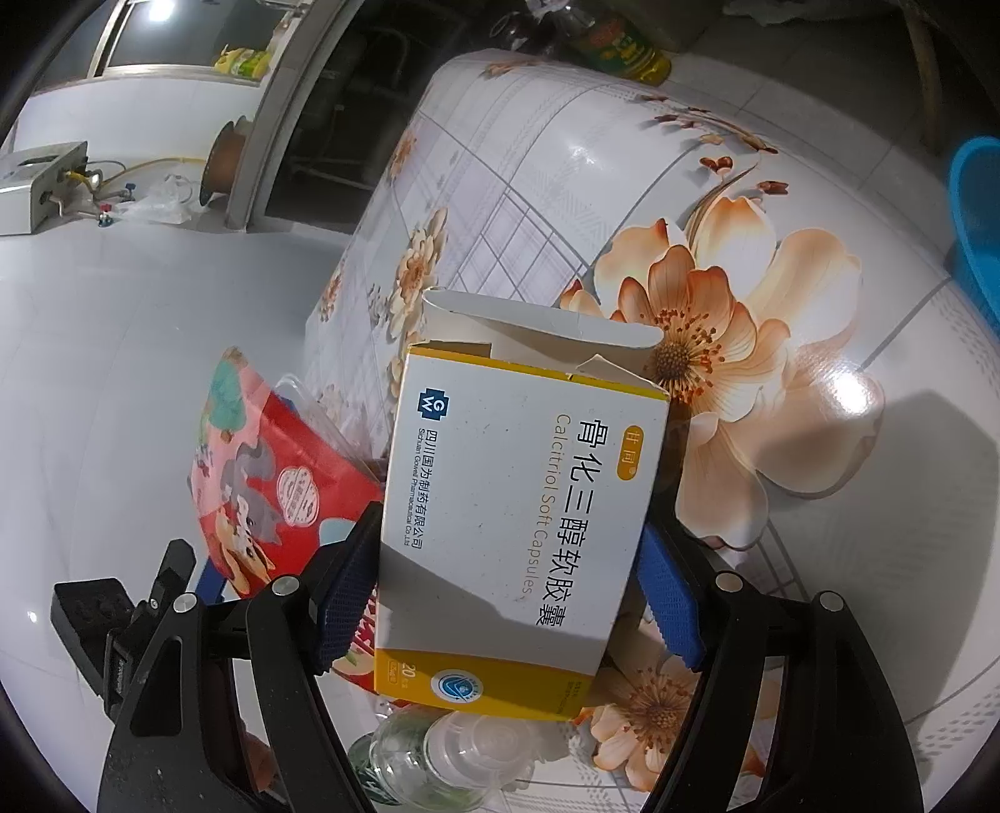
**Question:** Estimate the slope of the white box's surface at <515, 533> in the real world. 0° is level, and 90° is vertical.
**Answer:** 52°

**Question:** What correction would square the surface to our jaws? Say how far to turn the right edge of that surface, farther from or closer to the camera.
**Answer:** 0°

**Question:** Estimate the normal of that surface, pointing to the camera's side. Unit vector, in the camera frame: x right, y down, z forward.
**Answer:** x=-0.03, y=0.01, z=-1.00

